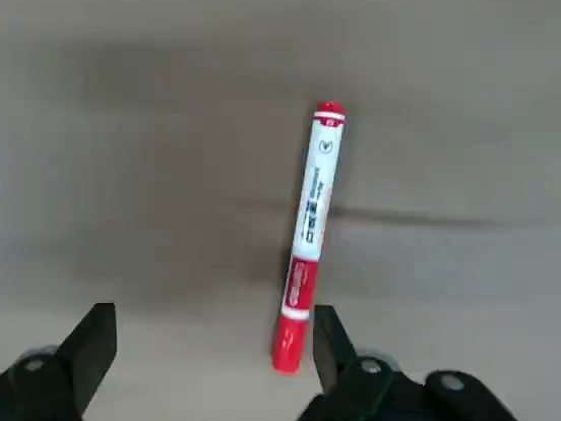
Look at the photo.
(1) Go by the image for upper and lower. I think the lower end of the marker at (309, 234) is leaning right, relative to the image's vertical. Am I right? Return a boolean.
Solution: false
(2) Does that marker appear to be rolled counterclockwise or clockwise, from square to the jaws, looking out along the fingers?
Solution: clockwise
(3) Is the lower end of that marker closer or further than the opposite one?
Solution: further
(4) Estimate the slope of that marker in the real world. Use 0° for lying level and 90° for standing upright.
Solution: 5 degrees
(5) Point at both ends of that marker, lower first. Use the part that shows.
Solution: (285, 373) and (331, 102)
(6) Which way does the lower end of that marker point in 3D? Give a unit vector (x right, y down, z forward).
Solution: [-0.15, 0.97, 0.19]
